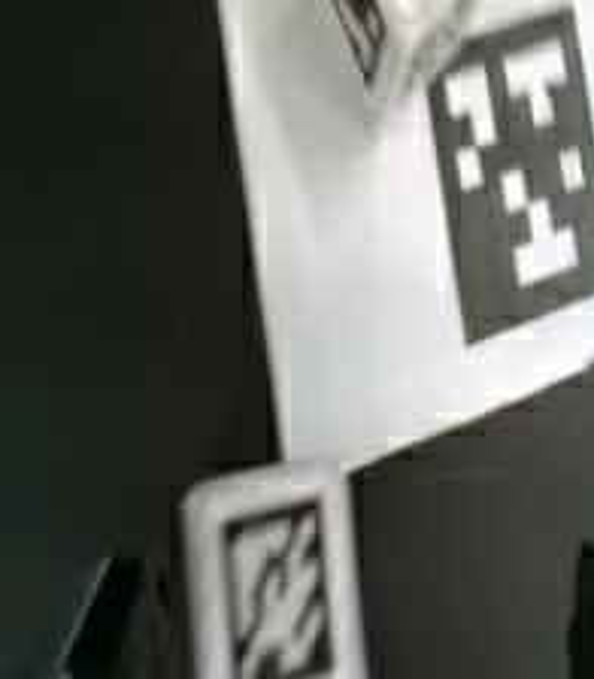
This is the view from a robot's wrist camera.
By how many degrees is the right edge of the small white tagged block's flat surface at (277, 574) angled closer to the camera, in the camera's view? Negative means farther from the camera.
-1
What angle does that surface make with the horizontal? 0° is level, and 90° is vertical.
1°
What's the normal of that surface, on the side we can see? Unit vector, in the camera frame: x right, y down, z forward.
[0.05, -0.12, -0.99]
